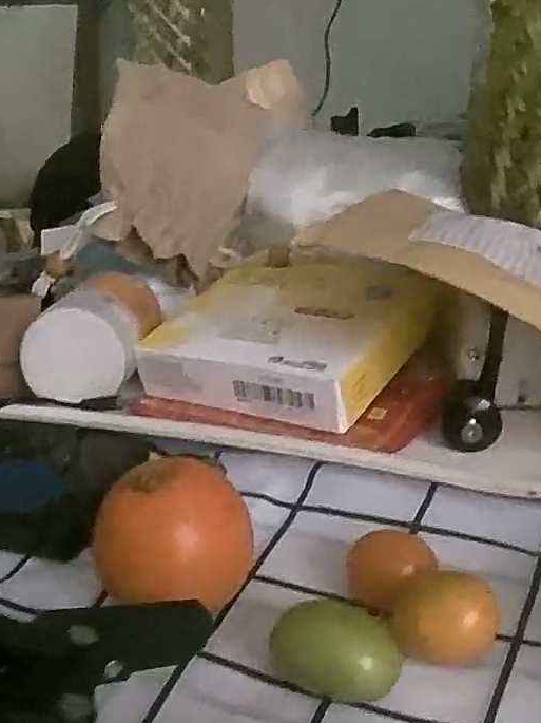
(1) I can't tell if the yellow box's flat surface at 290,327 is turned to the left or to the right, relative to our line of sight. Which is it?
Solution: to the left
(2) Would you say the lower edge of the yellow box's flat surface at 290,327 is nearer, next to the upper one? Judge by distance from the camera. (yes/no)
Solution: yes
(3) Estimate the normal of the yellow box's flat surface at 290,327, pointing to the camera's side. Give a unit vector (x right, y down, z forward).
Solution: [-0.17, -0.83, -0.53]
